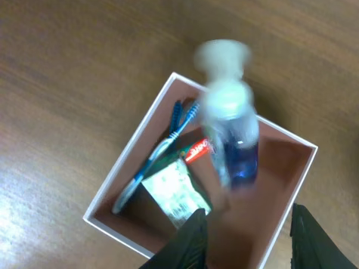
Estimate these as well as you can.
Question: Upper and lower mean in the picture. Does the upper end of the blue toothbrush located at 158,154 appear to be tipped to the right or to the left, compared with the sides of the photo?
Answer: right

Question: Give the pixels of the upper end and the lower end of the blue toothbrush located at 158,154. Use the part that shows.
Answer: 199,104 and 110,211

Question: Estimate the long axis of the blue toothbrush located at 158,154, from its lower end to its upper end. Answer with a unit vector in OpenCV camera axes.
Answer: x=0.63, y=-0.77, z=0.12

